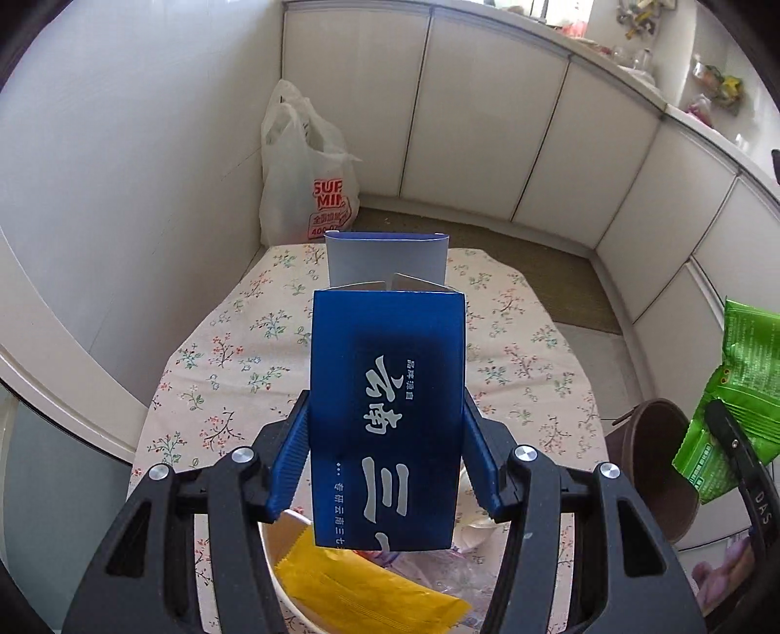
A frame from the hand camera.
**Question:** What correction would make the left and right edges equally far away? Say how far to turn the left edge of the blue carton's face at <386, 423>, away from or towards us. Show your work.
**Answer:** Normal (right, down, forward): [-0.01, -0.14, -0.99]
Result: turn it 1° towards us

